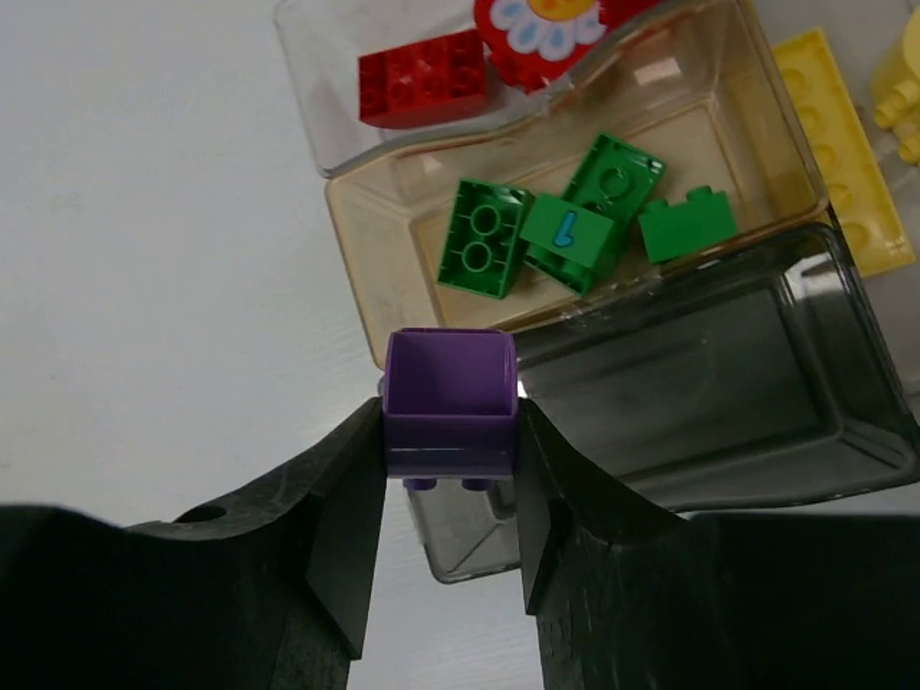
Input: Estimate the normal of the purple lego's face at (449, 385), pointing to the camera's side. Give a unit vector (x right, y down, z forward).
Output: x=0.03, y=-0.27, z=-0.96
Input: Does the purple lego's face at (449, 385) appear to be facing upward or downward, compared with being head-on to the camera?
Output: Up
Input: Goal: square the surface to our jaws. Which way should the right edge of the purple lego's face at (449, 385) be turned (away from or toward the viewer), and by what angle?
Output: Turn it toward the viewer by 4°
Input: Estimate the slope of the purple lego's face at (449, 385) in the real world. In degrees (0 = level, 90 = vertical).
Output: 27°
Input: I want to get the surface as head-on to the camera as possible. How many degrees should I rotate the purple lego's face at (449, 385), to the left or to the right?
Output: Turn it left by 1°
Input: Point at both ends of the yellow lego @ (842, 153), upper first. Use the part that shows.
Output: (794, 35) and (889, 269)
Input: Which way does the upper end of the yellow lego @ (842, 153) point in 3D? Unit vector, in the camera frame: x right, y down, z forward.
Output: x=-0.31, y=-0.95, z=0.09
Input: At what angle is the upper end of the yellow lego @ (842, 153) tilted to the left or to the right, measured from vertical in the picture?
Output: Left by 22°
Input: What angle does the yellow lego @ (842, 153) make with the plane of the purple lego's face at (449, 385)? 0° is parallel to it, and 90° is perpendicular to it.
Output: 9°
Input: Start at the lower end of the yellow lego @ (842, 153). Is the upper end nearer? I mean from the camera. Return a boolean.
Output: False
